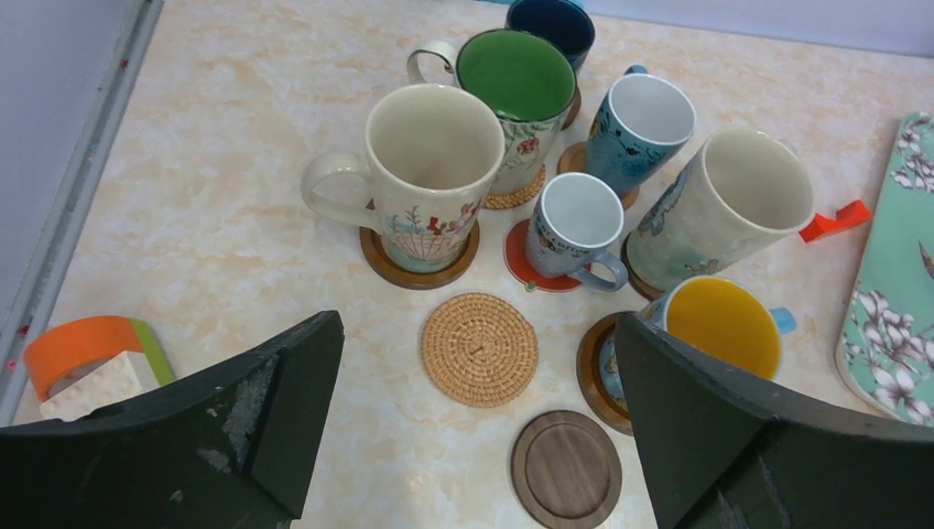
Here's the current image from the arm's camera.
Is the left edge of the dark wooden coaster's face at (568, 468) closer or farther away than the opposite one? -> closer
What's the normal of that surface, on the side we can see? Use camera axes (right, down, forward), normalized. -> [0.16, -0.43, -0.89]
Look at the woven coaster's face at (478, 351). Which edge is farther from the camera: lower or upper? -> the upper edge
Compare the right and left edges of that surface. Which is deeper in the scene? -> the right edge
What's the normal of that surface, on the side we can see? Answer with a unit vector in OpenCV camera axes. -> [0.17, -0.43, -0.89]
